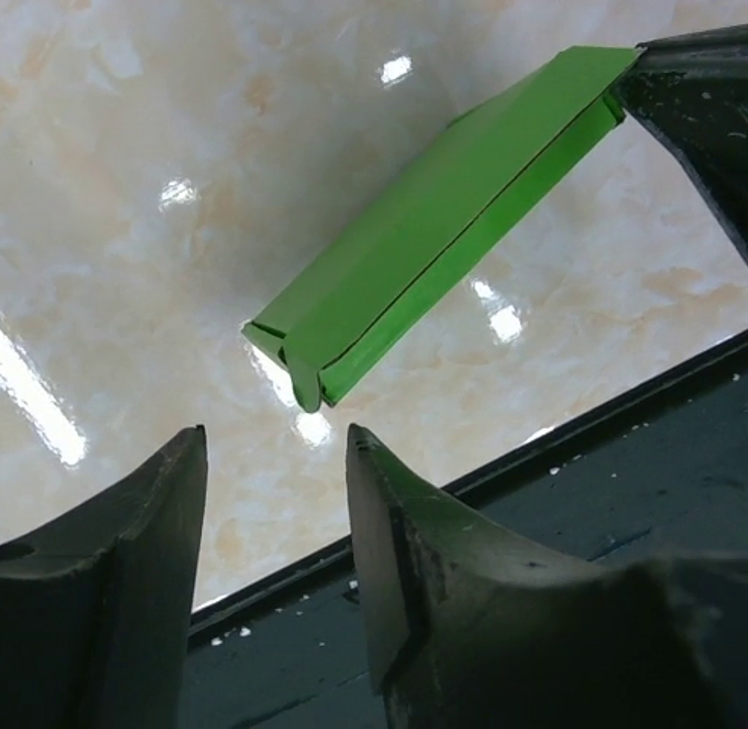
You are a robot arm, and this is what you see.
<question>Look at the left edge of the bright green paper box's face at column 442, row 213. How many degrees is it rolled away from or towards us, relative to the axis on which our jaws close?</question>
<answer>away from us by 32°</answer>
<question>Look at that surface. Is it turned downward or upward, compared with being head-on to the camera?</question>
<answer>upward</answer>
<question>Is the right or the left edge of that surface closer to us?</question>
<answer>the right edge</answer>
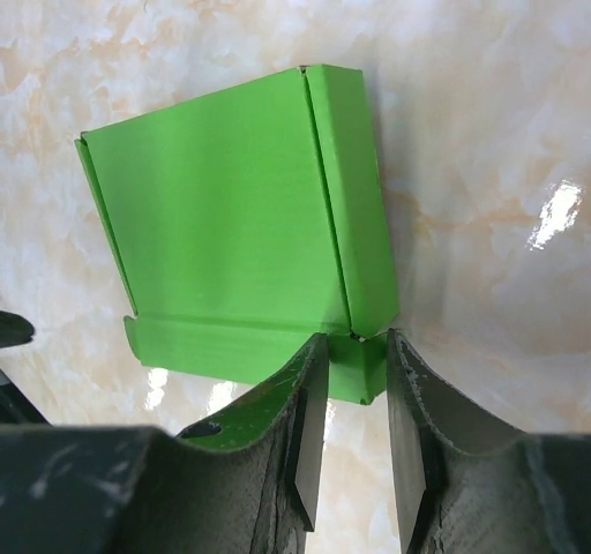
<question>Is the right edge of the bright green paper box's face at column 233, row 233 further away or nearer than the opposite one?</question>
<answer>nearer</answer>
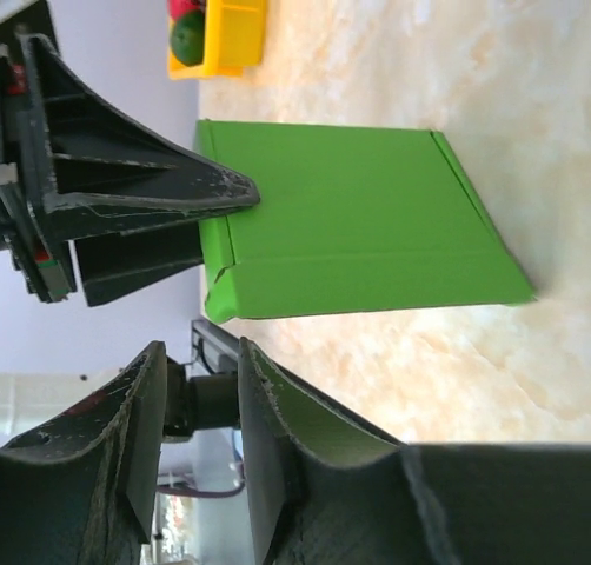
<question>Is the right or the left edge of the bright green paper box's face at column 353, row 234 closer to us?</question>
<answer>the left edge</answer>
